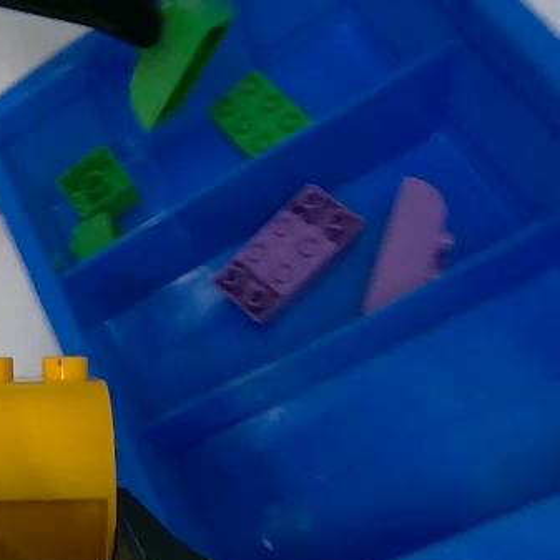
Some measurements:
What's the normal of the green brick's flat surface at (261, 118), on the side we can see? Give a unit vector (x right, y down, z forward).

(-0.21, -0.40, -0.89)

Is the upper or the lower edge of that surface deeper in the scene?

The upper edge

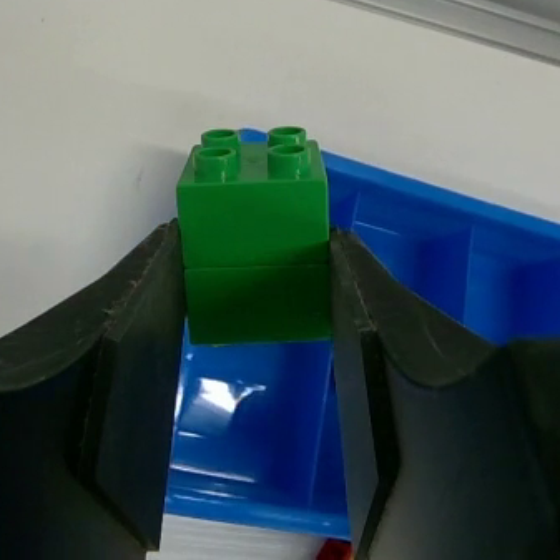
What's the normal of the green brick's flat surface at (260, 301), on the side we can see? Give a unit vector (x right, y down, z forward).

(0.03, 0.45, -0.89)

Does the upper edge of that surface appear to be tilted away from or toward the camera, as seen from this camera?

Toward the camera

